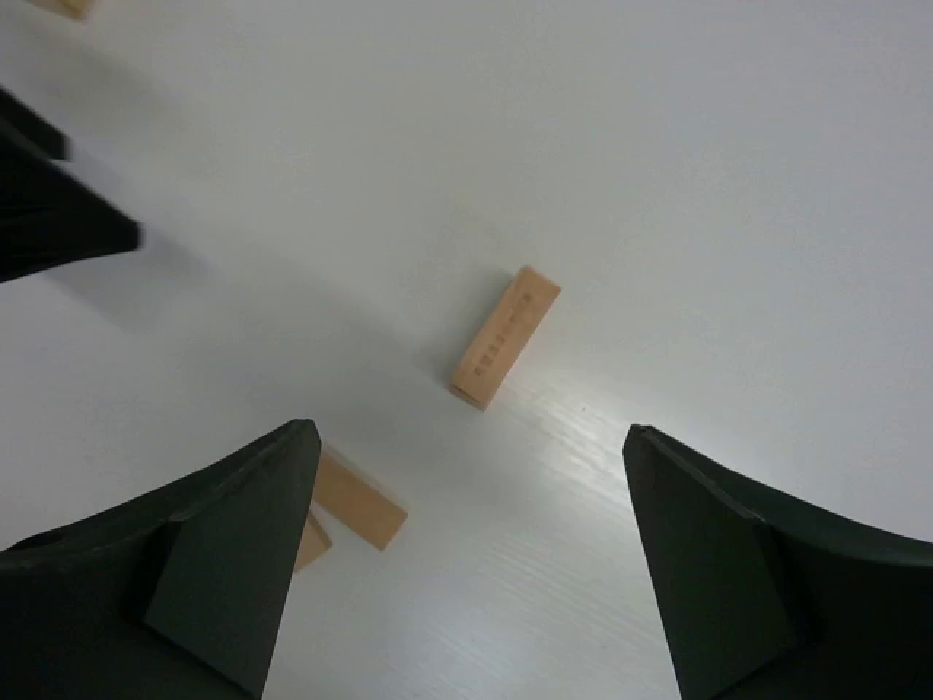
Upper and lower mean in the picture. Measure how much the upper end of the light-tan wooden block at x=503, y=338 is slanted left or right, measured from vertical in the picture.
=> right by 32°
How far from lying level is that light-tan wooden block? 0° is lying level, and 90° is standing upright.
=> 6°
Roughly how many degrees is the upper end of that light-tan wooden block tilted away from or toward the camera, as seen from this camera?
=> away by 12°
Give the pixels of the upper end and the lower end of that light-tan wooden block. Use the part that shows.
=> x=542, y=275 and x=465, y=400
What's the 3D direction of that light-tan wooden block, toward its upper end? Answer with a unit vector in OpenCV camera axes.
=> x=0.52, y=-0.84, z=0.15
